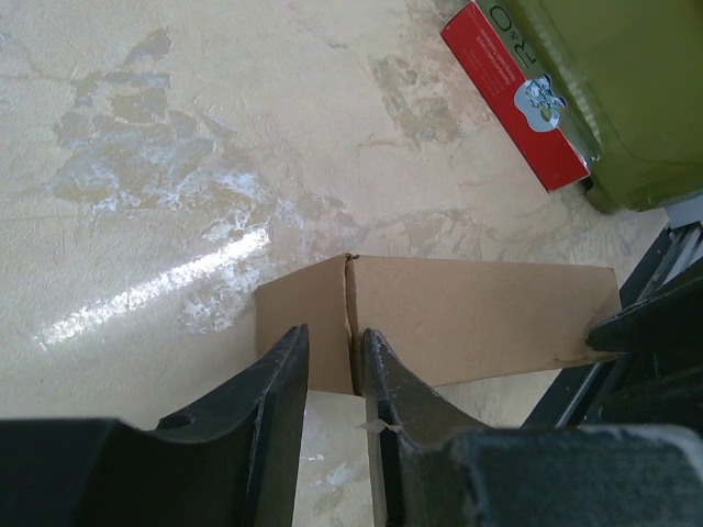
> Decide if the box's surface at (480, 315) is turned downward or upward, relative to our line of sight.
up
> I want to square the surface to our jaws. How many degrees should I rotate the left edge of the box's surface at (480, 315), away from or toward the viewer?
turn it 30° away from the viewer
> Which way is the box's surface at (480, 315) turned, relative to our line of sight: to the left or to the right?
right
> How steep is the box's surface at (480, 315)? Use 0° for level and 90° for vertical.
4°
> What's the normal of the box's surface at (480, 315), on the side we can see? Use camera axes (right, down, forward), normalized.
x=0.51, y=-0.20, z=-0.84
